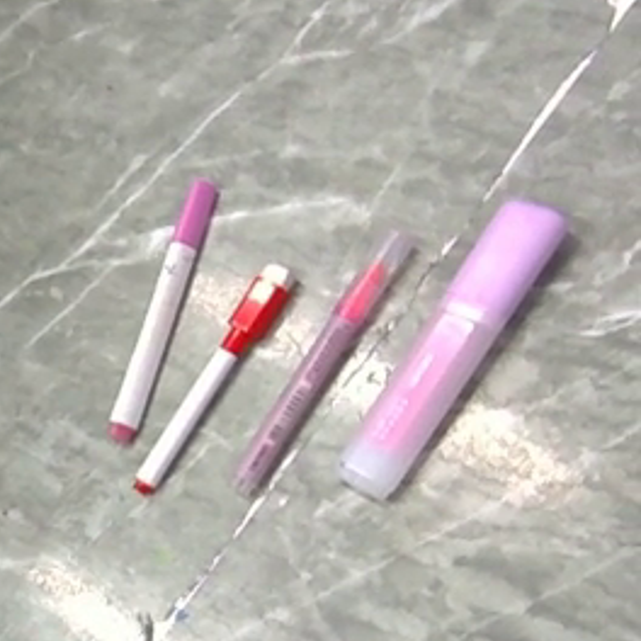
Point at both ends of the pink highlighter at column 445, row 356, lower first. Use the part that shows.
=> column 359, row 492 and column 541, row 206
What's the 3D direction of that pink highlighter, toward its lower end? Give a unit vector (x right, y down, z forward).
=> (-0.47, 0.88, -0.11)
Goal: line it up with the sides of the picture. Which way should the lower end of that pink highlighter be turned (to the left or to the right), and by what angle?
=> turn it 32 degrees right
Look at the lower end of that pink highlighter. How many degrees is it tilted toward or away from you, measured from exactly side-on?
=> 7 degrees toward
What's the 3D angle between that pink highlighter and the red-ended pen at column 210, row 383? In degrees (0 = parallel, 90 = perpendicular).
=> 3 degrees
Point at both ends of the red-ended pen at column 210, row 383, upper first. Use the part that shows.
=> column 284, row 268 and column 139, row 492
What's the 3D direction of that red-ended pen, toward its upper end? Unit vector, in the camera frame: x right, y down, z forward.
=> (0.51, -0.85, 0.12)
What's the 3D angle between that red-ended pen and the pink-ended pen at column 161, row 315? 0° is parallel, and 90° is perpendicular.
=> 17 degrees
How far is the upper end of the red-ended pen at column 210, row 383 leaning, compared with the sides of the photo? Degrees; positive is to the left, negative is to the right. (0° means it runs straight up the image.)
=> -33
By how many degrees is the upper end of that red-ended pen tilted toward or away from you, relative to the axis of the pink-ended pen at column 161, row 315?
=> 9 degrees toward
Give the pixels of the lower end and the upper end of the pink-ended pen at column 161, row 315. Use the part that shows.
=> column 119, row 442 and column 206, row 181
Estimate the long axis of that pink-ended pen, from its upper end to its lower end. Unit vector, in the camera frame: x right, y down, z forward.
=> (-0.27, 0.93, -0.26)
